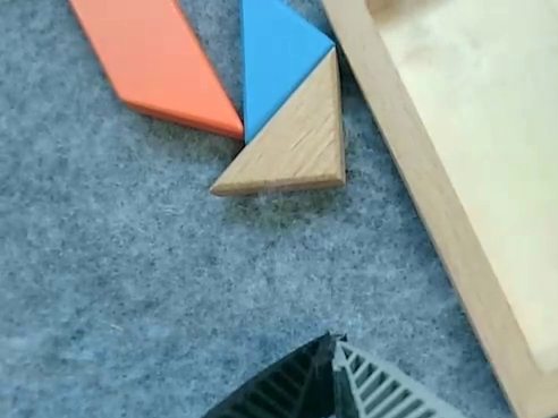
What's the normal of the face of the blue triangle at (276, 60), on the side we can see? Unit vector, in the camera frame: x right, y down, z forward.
x=-0.25, y=-0.18, z=-0.95
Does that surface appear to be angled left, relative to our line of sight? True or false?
true
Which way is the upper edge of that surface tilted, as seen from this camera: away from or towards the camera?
away from the camera
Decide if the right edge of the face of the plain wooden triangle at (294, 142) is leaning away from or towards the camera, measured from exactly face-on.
towards the camera
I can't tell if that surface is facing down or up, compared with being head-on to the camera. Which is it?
up
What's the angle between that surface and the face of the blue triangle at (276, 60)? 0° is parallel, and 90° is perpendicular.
3 degrees
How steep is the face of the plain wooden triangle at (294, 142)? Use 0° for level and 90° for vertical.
4 degrees
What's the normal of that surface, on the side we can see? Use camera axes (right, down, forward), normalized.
x=-0.28, y=-0.23, z=-0.93
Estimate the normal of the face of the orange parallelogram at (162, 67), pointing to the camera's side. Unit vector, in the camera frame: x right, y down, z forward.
x=-0.24, y=-0.19, z=-0.95
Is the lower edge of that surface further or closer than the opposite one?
closer
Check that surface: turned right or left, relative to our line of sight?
left
